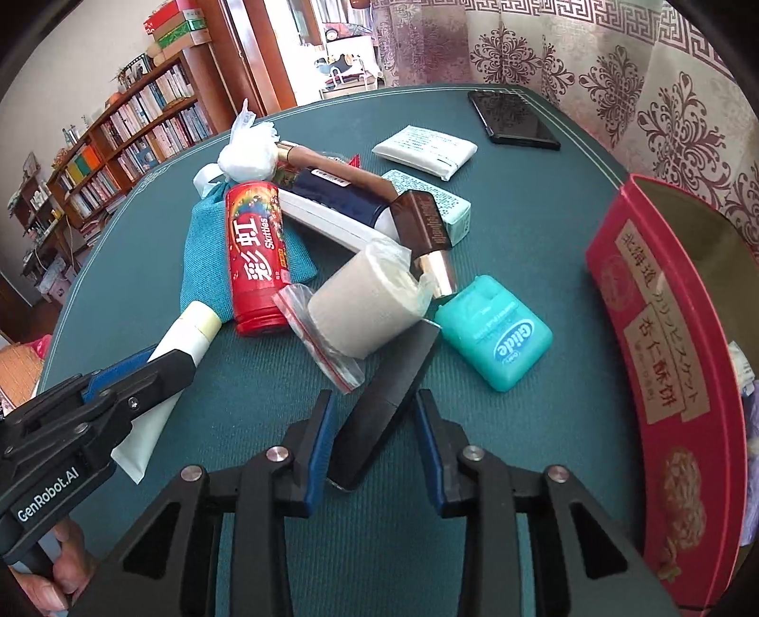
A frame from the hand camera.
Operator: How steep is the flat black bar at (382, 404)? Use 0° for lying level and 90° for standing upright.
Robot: 1°.
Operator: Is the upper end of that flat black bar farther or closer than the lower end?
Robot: Farther.
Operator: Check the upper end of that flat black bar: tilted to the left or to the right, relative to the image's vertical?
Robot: Right.
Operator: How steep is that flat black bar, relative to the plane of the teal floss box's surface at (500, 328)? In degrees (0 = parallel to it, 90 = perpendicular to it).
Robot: 1°.
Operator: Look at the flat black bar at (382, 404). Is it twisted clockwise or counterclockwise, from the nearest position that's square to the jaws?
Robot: CW.
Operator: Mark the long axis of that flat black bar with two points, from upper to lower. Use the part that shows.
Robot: (427, 319) and (334, 487)
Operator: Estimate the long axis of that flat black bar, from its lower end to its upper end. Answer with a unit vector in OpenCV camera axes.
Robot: (0.47, -0.79, 0.40)
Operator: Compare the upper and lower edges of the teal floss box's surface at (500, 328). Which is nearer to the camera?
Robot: Lower.
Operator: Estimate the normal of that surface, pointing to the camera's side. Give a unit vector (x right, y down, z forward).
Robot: (-0.15, -0.50, -0.85)
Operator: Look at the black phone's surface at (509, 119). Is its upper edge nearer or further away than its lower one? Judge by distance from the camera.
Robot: Further away.
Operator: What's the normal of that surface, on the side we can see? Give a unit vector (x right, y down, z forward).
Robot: (-0.15, -0.51, -0.84)
